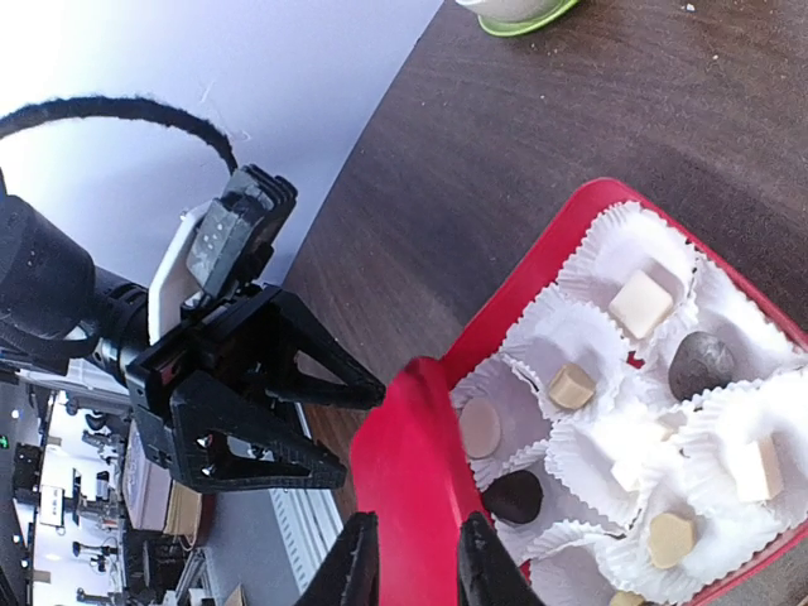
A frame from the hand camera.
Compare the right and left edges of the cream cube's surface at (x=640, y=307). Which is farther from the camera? left
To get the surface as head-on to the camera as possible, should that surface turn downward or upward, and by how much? turn it 12° down
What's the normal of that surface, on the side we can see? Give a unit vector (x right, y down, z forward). x=-0.78, y=-0.21, z=-0.59
